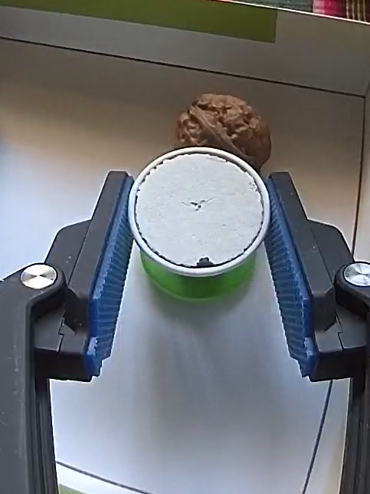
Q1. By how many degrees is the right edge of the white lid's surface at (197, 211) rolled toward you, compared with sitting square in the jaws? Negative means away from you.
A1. 3

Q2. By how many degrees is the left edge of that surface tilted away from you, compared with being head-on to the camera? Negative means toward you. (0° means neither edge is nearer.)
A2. 3

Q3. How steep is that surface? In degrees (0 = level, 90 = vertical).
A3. 2°

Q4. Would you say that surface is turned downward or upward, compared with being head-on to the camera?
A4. Up

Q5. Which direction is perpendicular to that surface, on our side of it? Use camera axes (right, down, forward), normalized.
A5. [-0.07, -0.32, -0.95]

